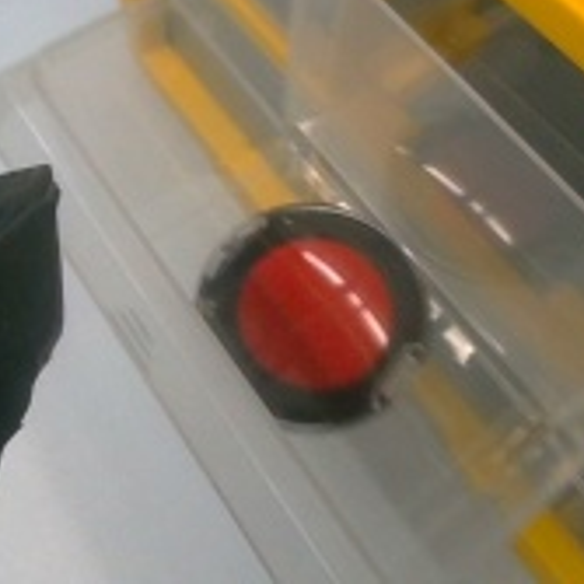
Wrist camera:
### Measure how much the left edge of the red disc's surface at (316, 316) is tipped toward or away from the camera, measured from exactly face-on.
0°.

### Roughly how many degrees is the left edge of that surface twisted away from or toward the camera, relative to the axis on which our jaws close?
1° away from the camera.

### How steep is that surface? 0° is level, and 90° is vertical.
7°.

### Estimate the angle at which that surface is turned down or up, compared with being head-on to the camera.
16° up.

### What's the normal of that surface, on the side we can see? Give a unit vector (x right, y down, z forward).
x=-0.03, y=-0.31, z=-0.95

